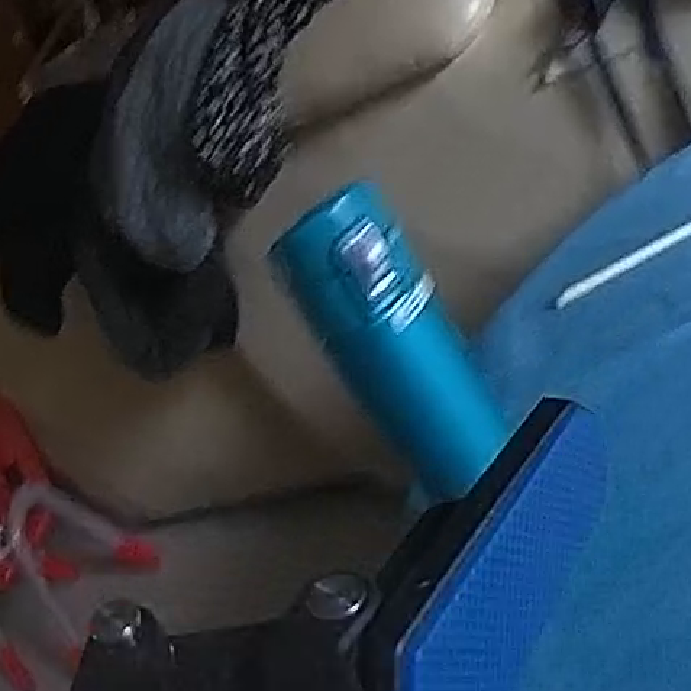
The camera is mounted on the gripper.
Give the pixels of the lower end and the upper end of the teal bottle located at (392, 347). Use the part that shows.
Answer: (480, 482) and (314, 205)
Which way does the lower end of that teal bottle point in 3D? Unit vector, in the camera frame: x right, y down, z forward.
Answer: (0.49, 0.76, 0.43)
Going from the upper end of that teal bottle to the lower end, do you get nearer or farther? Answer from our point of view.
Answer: farther
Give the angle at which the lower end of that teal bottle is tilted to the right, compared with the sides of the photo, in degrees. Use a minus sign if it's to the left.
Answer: 31
